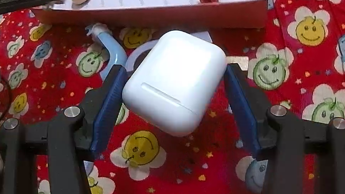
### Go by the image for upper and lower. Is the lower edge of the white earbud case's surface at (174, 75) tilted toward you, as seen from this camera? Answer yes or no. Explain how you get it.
Normal (right, down, forward): [-0.08, -0.31, -0.95]
Result: Yes.

